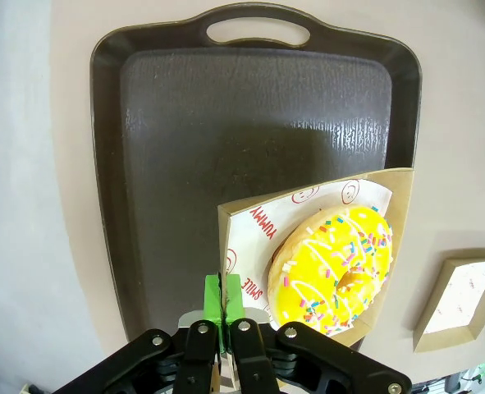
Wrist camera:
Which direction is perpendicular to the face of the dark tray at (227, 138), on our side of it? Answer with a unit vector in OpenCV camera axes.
[-0.04, 0.34, -0.94]
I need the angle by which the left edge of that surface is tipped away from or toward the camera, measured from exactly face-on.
Away from the camera by 5°
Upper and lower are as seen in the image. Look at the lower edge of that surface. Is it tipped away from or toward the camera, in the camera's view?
Away from the camera
